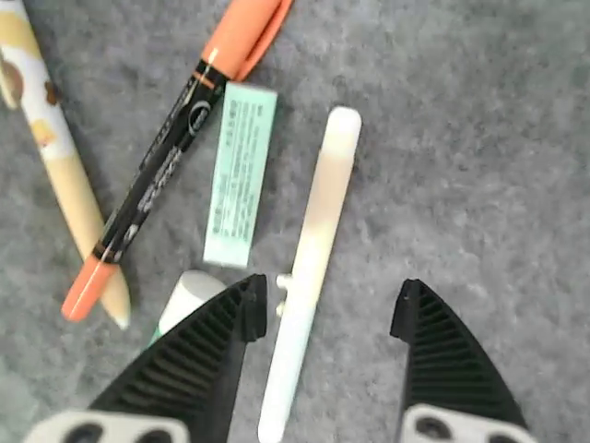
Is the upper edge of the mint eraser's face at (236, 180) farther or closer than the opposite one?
Closer
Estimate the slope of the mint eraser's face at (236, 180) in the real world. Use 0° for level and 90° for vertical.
5 degrees
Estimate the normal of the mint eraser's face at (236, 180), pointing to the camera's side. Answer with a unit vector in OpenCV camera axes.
x=0.02, y=0.28, z=-0.96
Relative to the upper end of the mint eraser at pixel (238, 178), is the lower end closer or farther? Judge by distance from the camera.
Farther
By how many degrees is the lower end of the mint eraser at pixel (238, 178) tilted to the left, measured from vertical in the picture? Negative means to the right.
9
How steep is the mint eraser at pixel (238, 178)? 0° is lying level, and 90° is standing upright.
1 degree
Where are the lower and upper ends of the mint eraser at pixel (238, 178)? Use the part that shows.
(224, 266) and (252, 86)
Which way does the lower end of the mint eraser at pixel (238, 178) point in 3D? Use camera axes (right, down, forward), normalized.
x=-0.19, y=0.94, z=0.28
